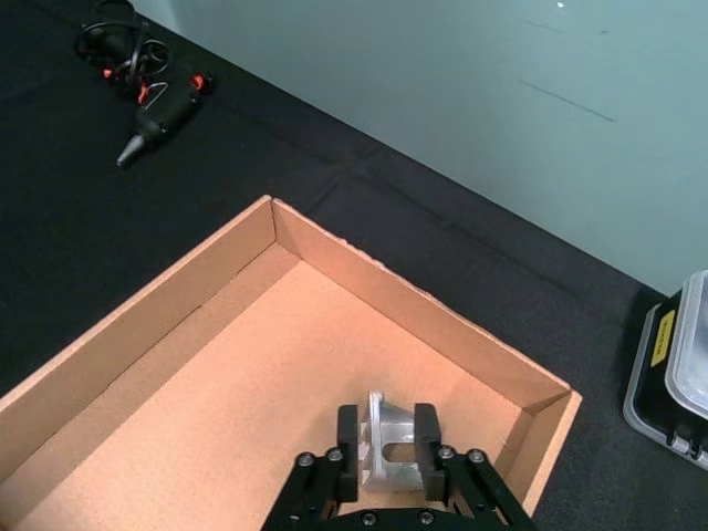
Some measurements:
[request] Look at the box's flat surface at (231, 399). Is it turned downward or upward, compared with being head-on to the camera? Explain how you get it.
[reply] Normal (right, down, forward): x=0.09, y=-0.59, z=-0.80
Result: Upward
